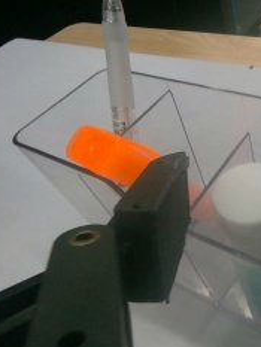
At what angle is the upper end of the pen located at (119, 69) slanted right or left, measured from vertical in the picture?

6° left

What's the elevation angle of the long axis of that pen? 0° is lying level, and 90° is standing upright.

64°

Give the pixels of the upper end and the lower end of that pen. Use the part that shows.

(112, 0) and (125, 131)

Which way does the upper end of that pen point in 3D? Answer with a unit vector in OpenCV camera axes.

x=-0.08, y=-0.91, z=-0.40

